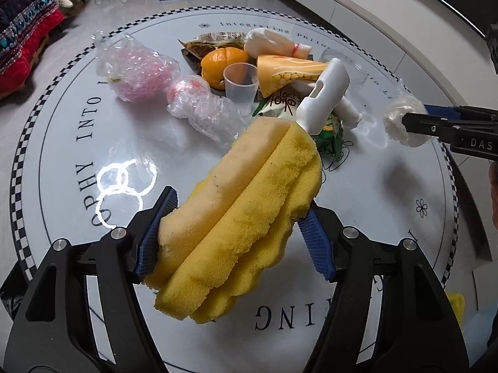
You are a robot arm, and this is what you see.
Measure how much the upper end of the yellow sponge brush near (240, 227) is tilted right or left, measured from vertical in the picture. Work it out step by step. Ends: upper (308, 131); lower (164, 314)
Result: right by 38 deg
